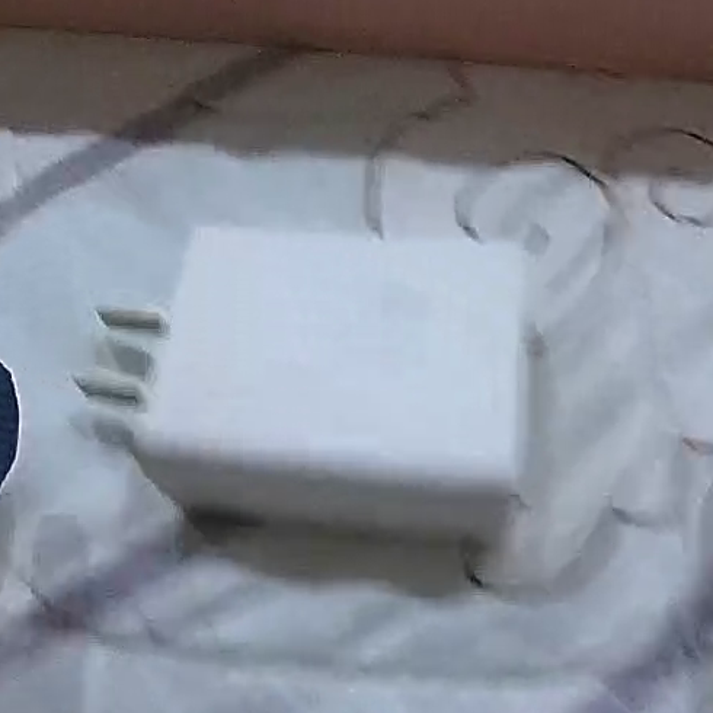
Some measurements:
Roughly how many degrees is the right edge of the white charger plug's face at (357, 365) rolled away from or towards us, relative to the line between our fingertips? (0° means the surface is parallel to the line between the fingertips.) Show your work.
Normal (right, down, forward): x=-0.08, y=-0.46, z=-0.88
Line between the fingertips: x=1.00, y=0.01, z=-0.03
Result: 3° towards
